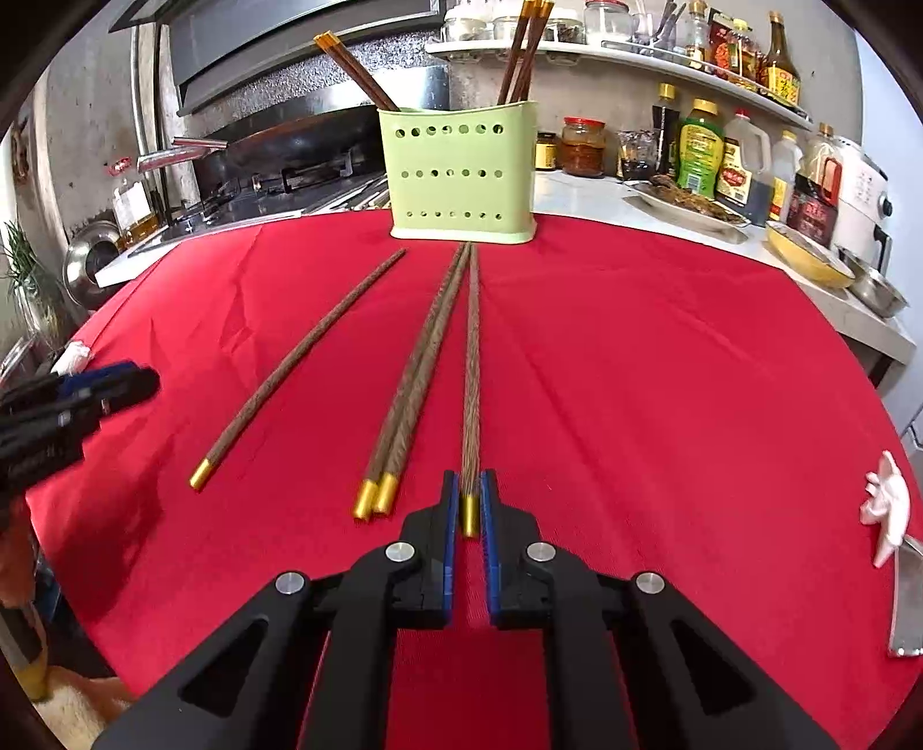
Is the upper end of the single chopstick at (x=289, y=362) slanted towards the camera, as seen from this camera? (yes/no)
no
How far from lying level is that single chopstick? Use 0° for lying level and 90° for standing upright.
1 degree
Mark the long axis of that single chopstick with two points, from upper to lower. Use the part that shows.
(x=404, y=249) and (x=192, y=488)
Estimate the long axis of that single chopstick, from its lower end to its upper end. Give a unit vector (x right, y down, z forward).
[0.31, -0.65, 0.69]
